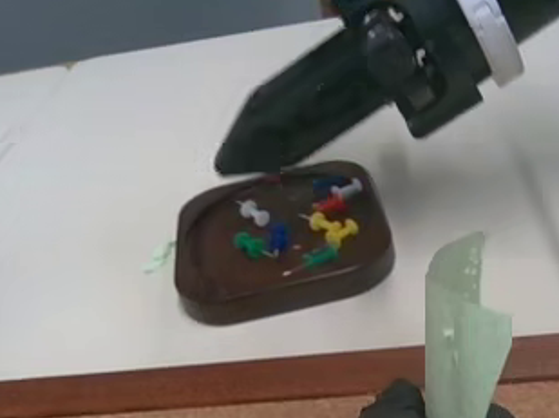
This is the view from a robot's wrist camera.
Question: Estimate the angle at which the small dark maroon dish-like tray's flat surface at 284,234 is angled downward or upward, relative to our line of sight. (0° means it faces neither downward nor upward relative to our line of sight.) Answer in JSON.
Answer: {"direction": "up", "degrees": 55}

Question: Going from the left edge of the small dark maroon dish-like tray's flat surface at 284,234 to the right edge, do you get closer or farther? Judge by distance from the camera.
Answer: Closer

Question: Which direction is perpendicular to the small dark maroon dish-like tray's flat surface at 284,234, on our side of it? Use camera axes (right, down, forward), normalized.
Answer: x=-0.30, y=-0.80, z=-0.51

